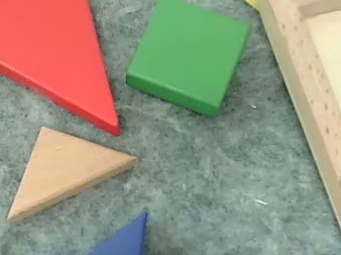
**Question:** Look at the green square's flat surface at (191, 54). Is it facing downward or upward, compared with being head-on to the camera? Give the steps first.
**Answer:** Normal (right, down, forward): [0.07, -0.46, -0.89]
Result: Up.

